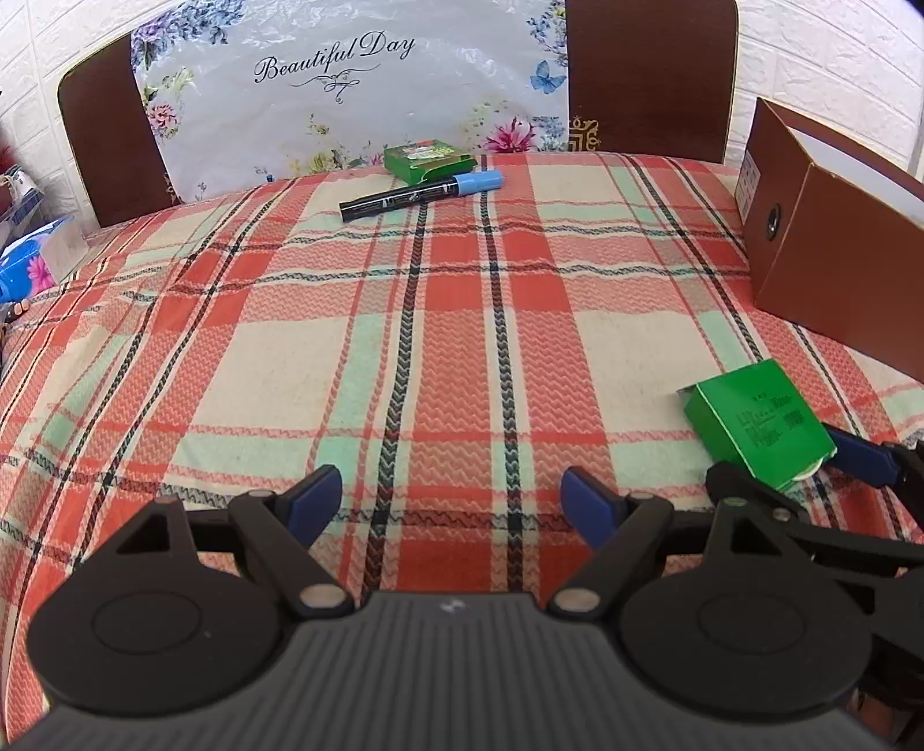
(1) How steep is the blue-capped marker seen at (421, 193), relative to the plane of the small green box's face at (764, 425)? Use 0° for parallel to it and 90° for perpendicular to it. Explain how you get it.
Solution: Ends: left (341, 213); right (502, 177)
Axis, right to left (right, down, forward): [-0.93, 0.30, -0.20]
Other normal: [-0.05, -0.66, -0.75]
Result: 0 degrees
